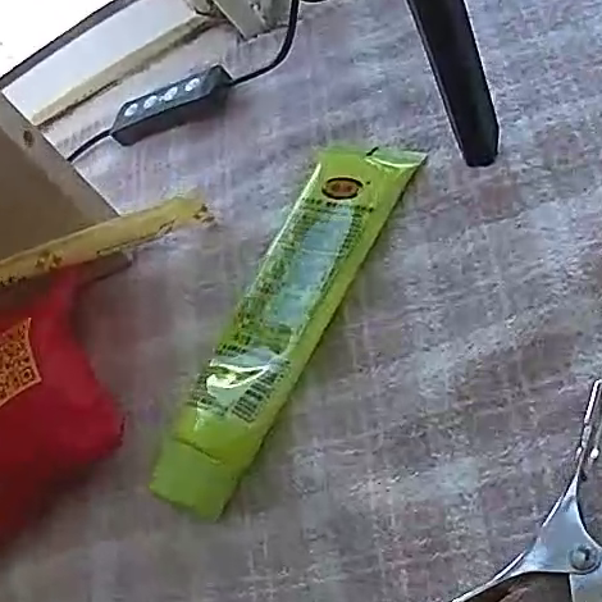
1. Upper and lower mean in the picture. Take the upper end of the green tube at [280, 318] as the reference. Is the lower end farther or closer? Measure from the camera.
Closer.
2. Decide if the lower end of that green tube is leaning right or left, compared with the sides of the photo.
Left.
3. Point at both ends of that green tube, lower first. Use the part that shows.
[178, 507] and [390, 134]
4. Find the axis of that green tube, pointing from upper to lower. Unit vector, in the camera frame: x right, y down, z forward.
(-0.46, 0.82, -0.34)
